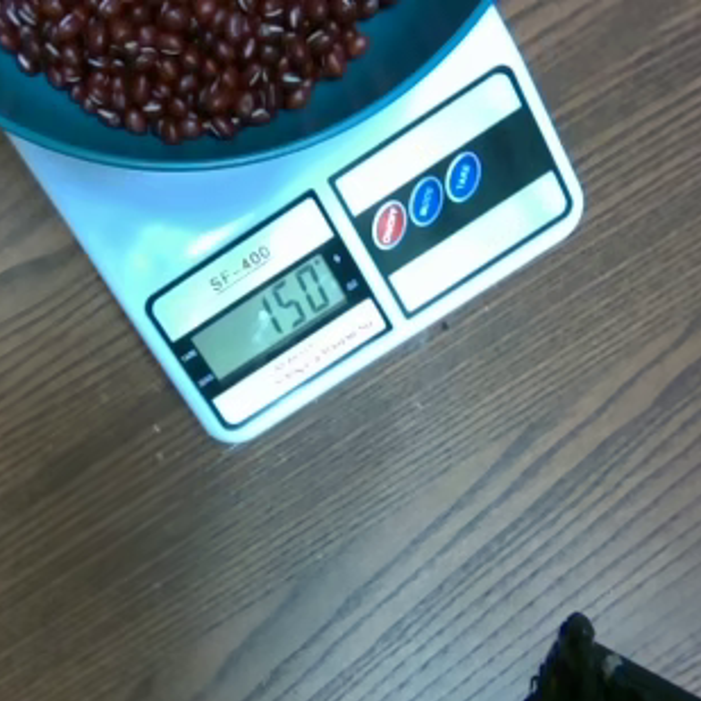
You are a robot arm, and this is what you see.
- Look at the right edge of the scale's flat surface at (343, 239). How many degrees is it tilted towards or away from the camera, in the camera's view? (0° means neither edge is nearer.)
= away by 15°
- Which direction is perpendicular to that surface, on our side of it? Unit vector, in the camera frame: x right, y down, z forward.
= [0.27, 0.19, -0.94]
